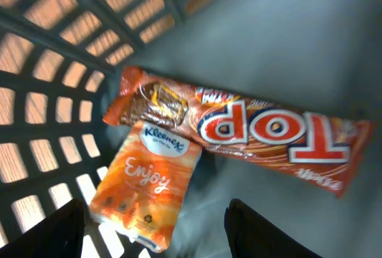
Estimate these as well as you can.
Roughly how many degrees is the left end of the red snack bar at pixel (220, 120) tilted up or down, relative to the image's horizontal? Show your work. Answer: Ends: left (112, 86); right (358, 164)
Result: Up by 17°.
